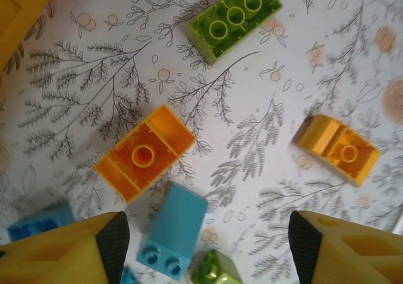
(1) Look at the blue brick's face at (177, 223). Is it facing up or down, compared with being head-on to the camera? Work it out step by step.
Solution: Normal (right, down, forward): (0.42, -0.54, -0.73)
Result: up
